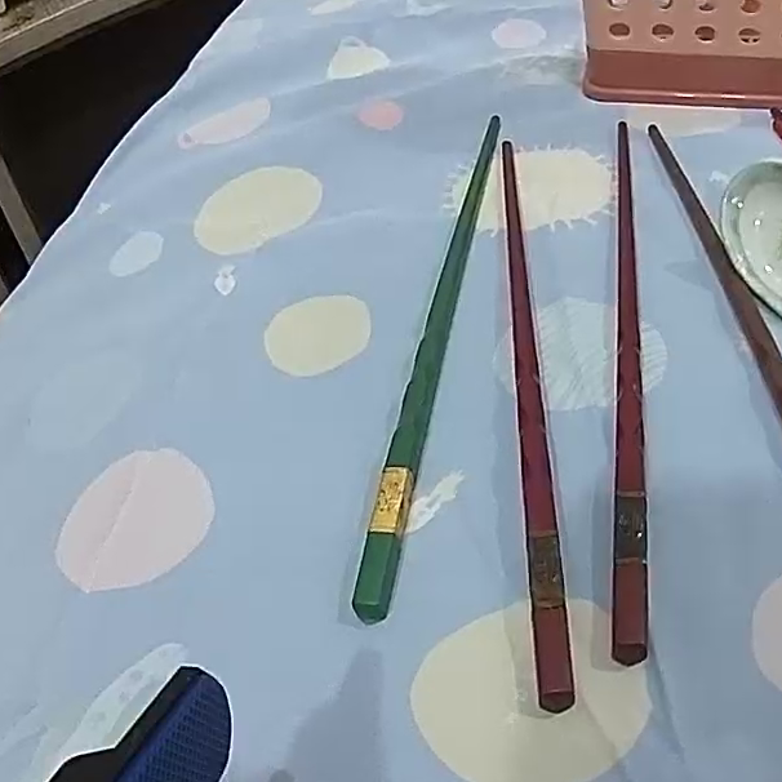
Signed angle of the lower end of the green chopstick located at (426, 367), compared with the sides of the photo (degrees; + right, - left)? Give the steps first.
Ends: lower (365, 621); upper (496, 116)
Result: -15
